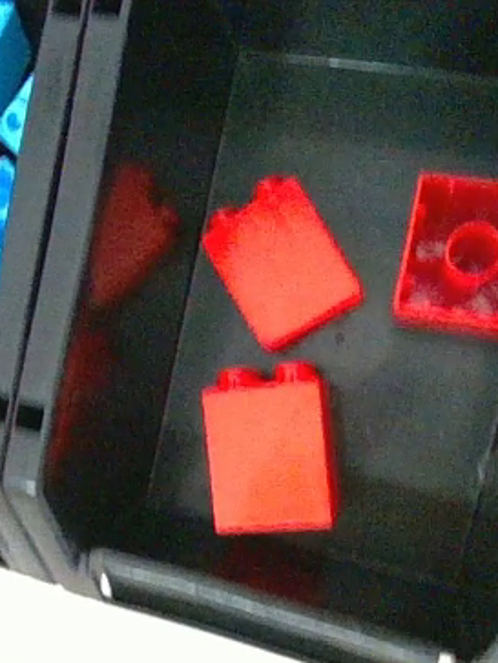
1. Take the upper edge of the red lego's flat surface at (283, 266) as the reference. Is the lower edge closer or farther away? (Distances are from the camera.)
Closer.
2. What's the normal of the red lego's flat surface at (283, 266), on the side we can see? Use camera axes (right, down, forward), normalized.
x=-0.17, y=-0.10, z=-0.98
